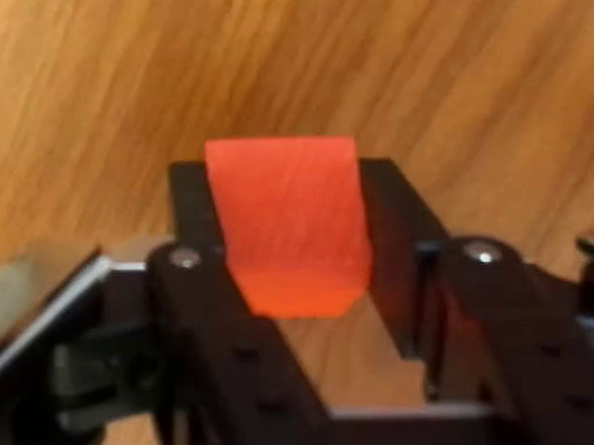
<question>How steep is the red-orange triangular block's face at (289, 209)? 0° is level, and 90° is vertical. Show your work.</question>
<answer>Normal (right, down, forward): (0.14, -0.33, -0.93)
Up: (0.21, 0.41, -0.89)
Result: 44 deg</answer>
